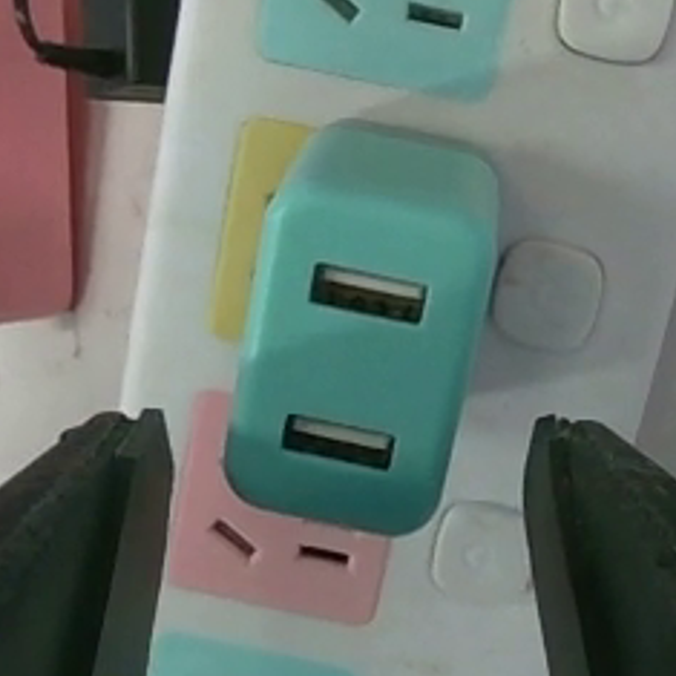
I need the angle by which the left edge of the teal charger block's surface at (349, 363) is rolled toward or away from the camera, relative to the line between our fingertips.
Away by 6°
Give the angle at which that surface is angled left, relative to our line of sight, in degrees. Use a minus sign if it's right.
7
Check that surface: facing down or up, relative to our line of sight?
Down
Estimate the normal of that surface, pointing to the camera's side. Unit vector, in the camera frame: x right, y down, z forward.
[-0.13, 0.14, -0.98]
